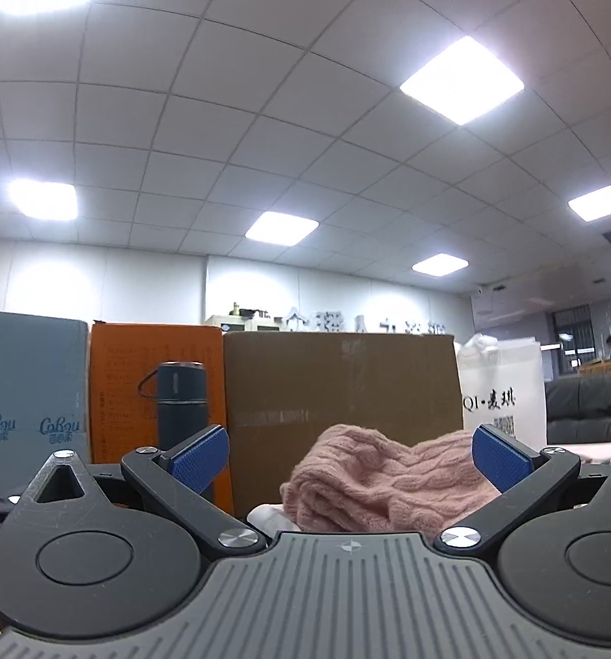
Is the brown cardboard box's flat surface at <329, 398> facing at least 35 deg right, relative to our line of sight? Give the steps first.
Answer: Normal (right, down, forward): (0.28, -0.23, -0.93)
Result: no
